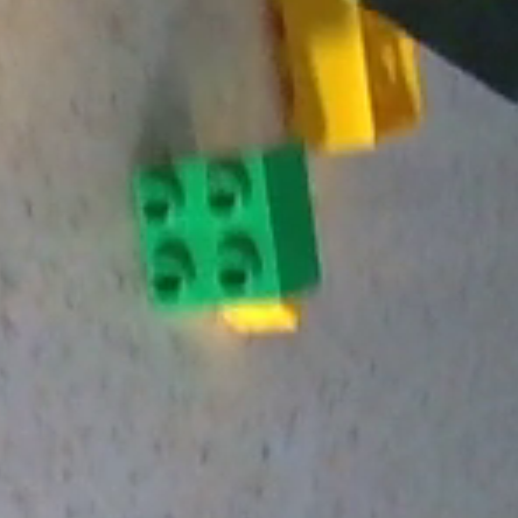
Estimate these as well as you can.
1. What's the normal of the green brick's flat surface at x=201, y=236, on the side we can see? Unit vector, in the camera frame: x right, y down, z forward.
(-0.44, 0.19, -0.88)
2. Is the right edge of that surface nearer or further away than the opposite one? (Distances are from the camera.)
nearer
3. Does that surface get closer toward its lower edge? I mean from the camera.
nope
